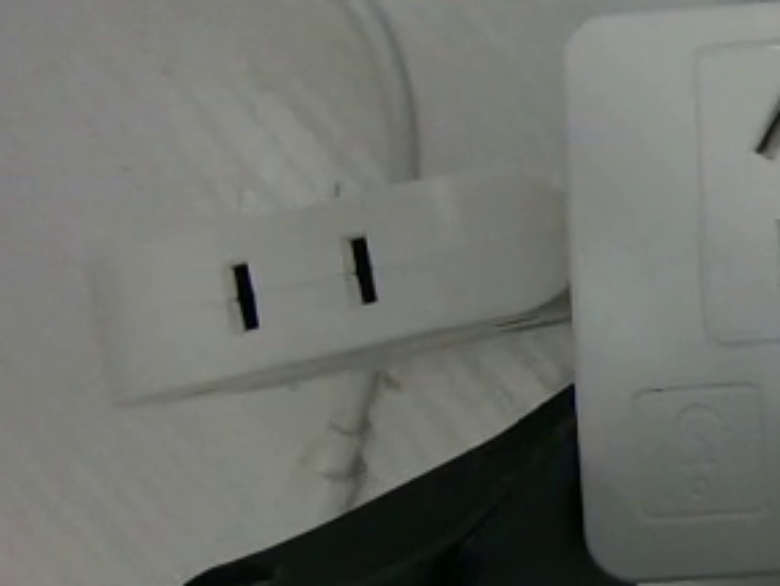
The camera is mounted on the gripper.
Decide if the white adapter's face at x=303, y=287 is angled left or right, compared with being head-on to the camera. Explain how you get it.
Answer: Normal (right, down, forward): x=-0.39, y=0.05, z=-0.92
Result: left
